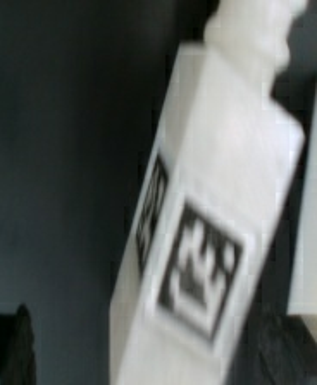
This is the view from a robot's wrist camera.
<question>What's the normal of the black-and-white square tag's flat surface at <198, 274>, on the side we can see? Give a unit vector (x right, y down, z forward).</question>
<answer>x=0.13, y=0.22, z=-0.97</answer>
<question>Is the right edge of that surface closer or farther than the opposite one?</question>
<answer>farther</answer>
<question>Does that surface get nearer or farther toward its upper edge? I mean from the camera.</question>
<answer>nearer</answer>
